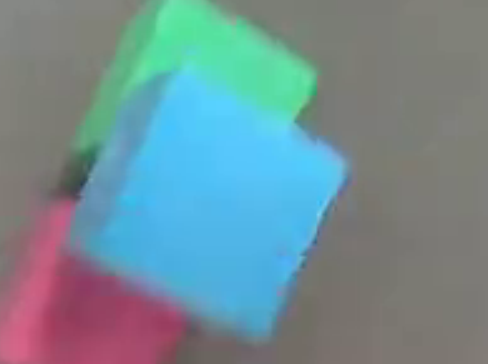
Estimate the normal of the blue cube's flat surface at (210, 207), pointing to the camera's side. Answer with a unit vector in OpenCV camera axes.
(0.36, -0.09, -0.93)
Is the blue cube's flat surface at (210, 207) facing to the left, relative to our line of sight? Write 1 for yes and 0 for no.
0
